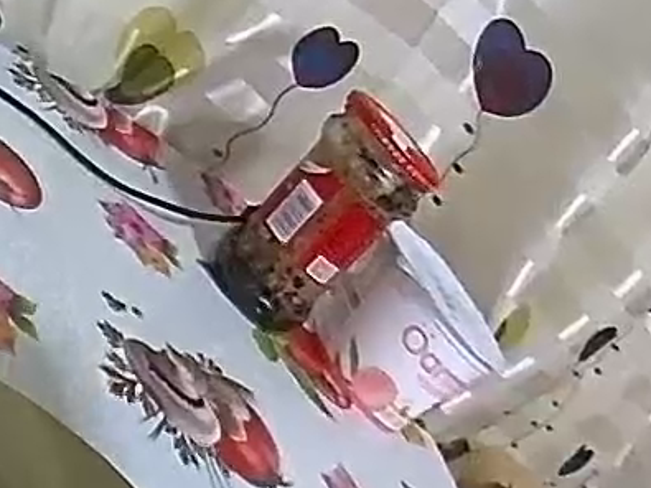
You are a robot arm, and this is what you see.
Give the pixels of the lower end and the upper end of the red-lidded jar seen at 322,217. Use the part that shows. 236,304 and 404,128
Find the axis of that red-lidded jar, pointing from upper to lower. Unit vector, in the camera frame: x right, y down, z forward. (-0.71, 0.66, 0.23)
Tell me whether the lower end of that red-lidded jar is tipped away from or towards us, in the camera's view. away
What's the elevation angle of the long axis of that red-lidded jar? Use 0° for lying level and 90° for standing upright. 89 degrees
